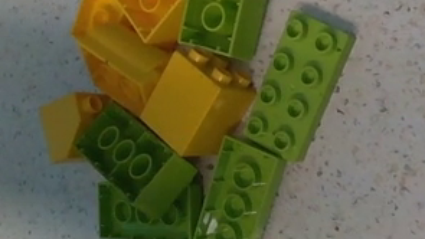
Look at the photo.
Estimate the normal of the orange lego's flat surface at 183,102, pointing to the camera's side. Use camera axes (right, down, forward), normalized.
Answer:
(-0.58, -0.03, -0.81)
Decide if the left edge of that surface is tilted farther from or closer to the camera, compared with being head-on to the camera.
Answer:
Farther
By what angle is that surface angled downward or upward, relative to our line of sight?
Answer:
4° up
